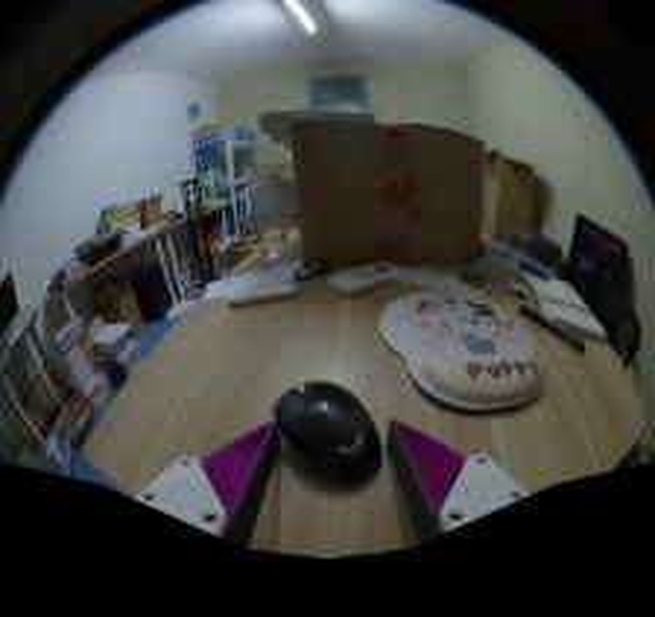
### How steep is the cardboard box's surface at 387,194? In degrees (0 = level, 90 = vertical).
89°

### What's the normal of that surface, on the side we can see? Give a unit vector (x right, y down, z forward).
(0.02, 0.49, -0.87)

